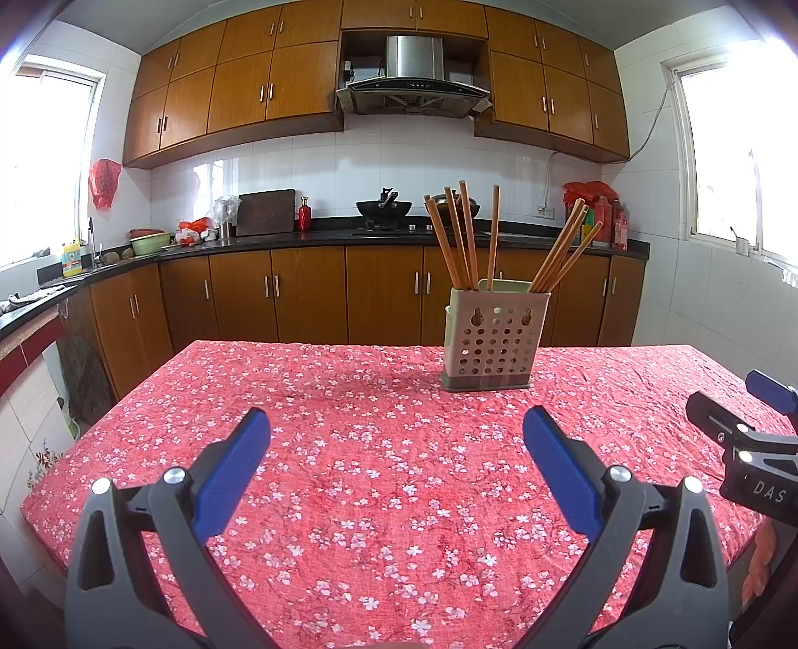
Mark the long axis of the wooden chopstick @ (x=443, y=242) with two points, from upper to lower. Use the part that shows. (x=427, y=194) and (x=458, y=289)
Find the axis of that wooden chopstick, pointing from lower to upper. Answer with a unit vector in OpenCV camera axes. [-0.35, -0.70, -0.62]
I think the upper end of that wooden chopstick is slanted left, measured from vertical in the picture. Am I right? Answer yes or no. Yes.
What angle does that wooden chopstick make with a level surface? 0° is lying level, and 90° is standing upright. 60 degrees.
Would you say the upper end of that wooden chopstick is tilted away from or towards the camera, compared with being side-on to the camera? Towards the camera.
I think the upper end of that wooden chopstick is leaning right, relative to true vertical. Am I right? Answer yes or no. No.
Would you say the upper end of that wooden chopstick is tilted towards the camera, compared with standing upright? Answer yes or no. Yes.
